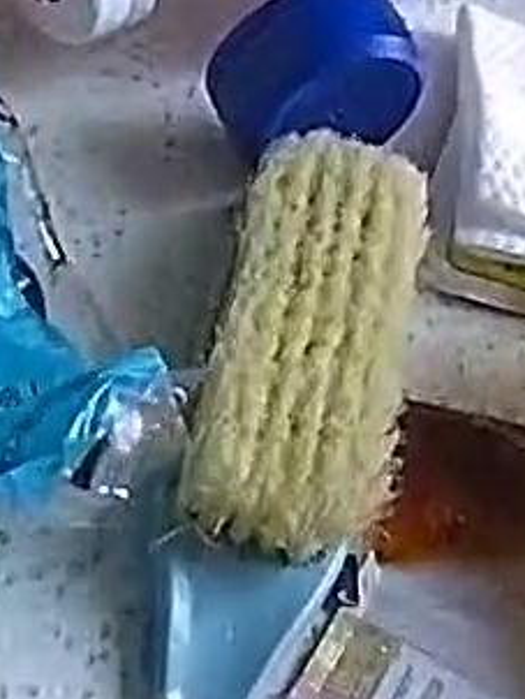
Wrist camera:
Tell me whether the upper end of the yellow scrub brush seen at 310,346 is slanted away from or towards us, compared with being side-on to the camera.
Away
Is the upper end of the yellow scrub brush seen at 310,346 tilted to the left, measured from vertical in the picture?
No
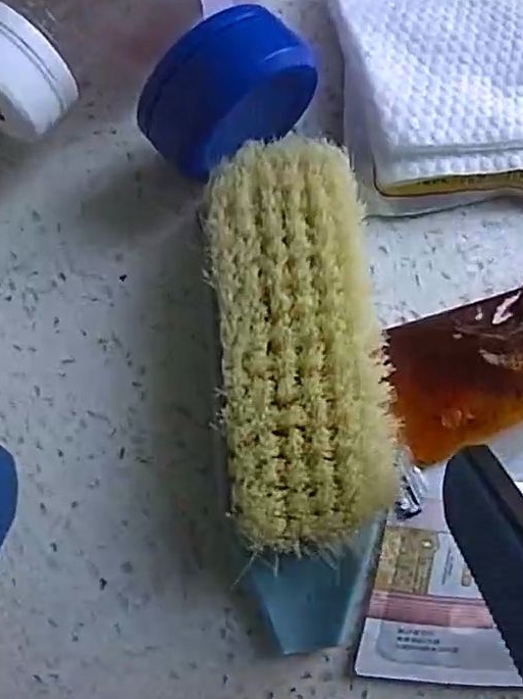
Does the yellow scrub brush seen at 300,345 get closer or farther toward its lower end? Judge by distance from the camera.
Closer
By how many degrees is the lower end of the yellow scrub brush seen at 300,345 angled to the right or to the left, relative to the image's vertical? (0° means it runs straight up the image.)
7 deg right
